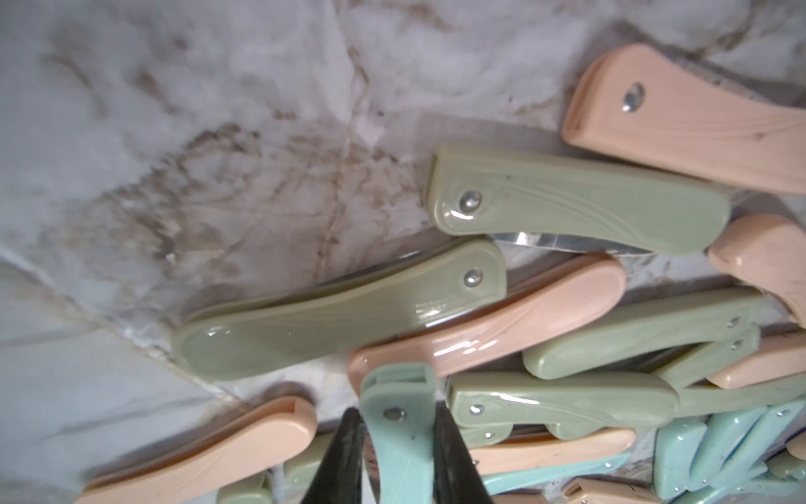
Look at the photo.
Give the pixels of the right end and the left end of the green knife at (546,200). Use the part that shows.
(725,225) and (426,184)
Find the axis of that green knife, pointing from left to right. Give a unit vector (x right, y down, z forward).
[0.97, 0.08, 0.22]
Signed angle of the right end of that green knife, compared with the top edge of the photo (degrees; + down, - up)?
8
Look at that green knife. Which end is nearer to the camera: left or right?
Left
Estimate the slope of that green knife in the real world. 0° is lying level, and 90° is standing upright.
1 degree
